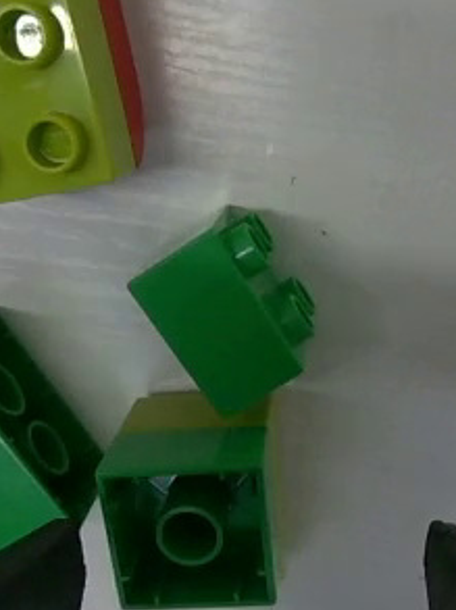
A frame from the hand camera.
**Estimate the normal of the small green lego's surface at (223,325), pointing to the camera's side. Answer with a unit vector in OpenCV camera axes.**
(-0.11, 0.22, -0.97)

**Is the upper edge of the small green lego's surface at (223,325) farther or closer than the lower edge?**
Closer

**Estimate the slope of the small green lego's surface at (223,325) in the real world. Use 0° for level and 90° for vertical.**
2°

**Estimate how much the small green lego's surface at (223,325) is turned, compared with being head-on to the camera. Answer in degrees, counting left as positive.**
7

